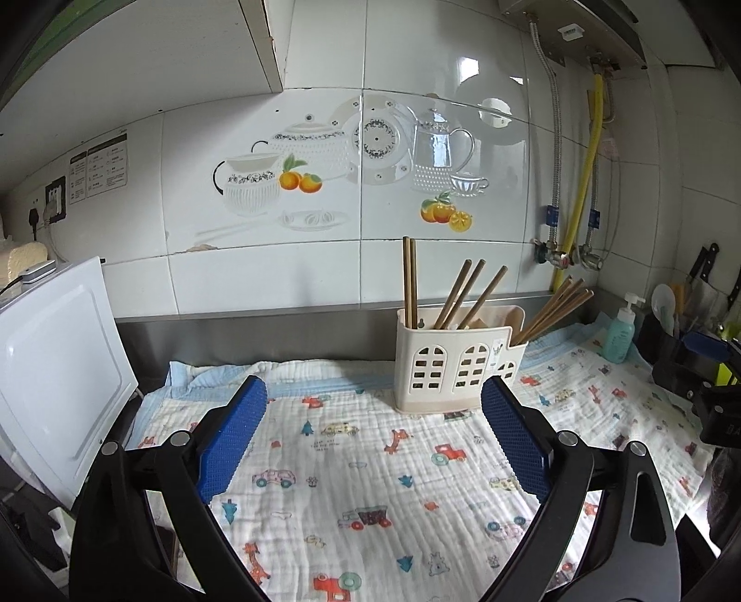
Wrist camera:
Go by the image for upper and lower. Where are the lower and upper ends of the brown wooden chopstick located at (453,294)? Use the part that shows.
(435,329) and (470,259)
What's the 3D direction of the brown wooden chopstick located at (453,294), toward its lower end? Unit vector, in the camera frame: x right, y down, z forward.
[-0.24, 0.77, 0.59]
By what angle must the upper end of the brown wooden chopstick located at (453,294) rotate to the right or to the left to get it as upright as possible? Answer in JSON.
{"turn": "left", "degrees": 17}
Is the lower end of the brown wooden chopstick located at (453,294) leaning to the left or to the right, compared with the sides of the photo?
left
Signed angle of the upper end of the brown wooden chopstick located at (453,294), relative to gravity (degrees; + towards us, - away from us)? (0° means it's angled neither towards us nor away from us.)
10
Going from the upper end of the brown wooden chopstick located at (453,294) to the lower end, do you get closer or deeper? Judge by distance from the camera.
deeper
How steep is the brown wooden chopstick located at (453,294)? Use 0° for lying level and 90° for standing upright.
71 degrees
